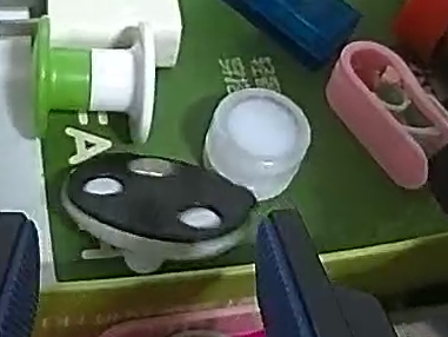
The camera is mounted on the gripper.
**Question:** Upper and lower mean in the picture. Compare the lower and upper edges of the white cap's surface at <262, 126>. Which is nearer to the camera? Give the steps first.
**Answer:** Normal (right, down, forward): x=0.26, y=-0.55, z=-0.80
Result: the lower edge

